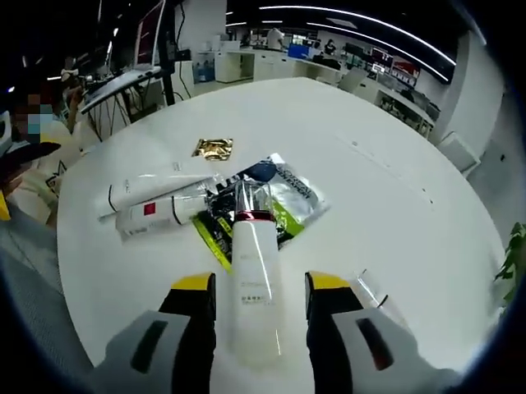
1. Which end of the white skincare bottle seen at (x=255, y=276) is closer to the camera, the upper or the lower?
the lower end
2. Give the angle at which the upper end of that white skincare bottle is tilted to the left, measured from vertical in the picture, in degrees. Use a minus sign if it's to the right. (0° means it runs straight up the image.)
1
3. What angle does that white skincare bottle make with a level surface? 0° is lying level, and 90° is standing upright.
1 degree
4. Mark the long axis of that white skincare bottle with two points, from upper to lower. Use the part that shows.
(x=254, y=180) and (x=257, y=368)
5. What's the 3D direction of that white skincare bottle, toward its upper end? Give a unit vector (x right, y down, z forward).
(-0.04, -0.77, 0.64)
